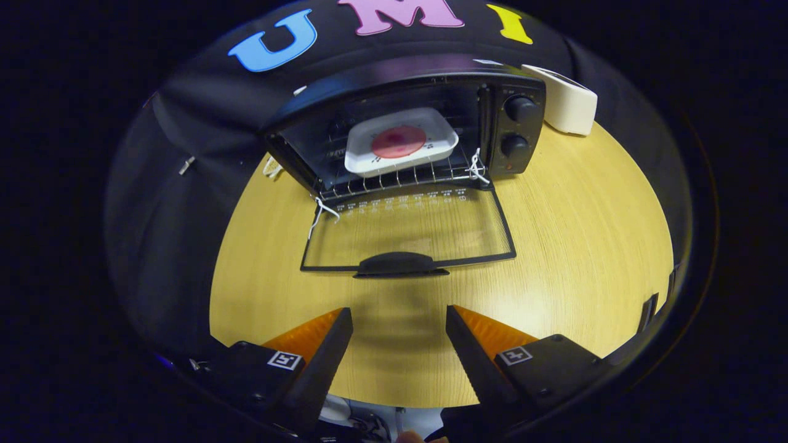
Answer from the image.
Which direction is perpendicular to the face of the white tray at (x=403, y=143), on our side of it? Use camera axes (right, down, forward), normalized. [-0.30, -0.43, -0.85]
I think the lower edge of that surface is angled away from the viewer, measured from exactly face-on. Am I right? no
